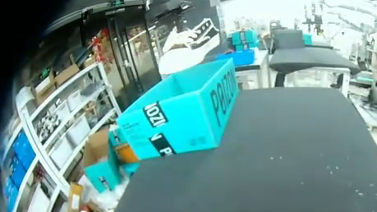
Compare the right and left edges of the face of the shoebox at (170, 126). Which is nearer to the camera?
Right.
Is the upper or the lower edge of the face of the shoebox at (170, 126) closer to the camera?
Upper.
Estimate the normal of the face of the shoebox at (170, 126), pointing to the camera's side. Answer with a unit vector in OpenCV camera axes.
(-0.33, 0.43, -0.84)
